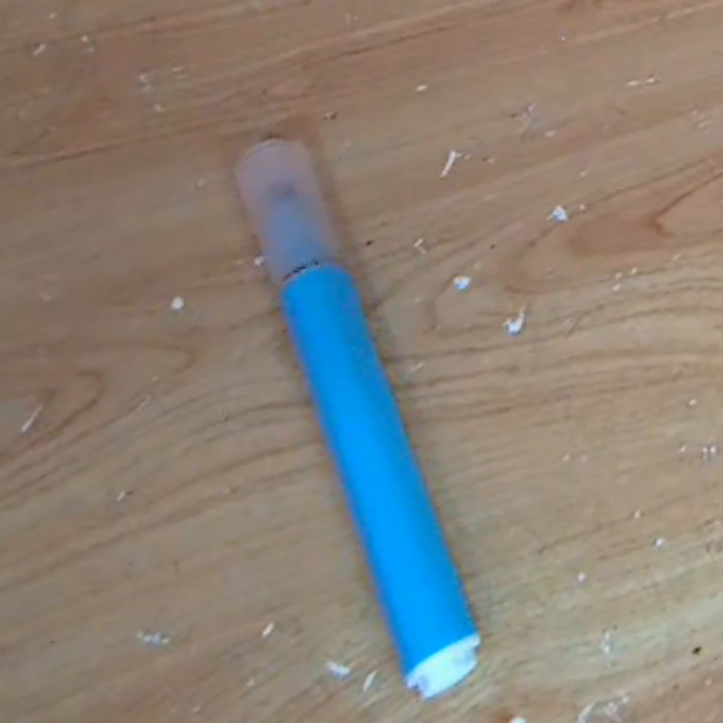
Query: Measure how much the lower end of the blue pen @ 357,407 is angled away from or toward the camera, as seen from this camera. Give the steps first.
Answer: Ends: lower 454,685; upper 264,141
Axis, upper to lower (right, down, forward): x=0.36, y=0.87, z=-0.33
Result: 19 deg toward
